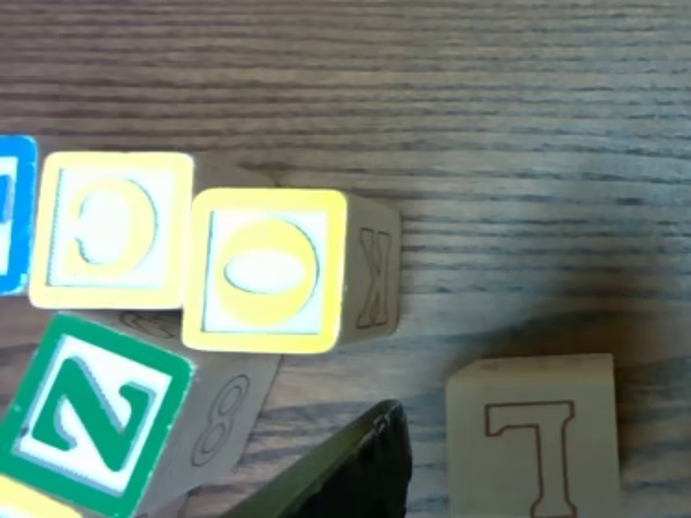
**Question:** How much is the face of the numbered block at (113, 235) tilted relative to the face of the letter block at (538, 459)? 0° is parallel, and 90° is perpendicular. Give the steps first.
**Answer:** Normal (right, down, forward): x=-0.40, y=-0.05, z=-0.91
Other normal: x=-0.38, y=-0.05, z=-0.93
Result: 2 deg

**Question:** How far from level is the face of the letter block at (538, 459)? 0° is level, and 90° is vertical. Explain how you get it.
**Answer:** Normal (right, down, forward): x=-0.38, y=-0.05, z=-0.93
Up: x=-0.41, y=-0.04, z=-0.91
Result: 2 deg

